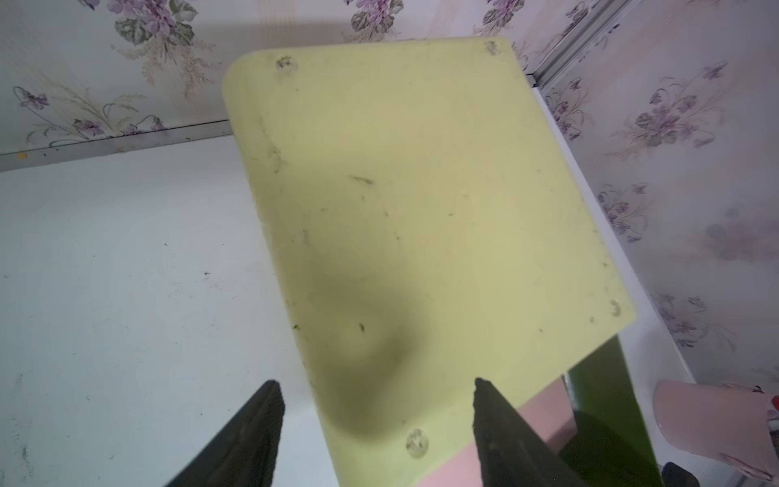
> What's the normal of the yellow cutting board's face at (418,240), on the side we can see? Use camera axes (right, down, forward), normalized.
x=0.29, y=-0.26, z=-0.92
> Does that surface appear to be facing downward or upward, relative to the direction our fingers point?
up
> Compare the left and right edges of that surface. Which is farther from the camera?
right
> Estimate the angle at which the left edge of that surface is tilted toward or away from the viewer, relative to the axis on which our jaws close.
toward by 16 deg
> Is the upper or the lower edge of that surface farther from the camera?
upper
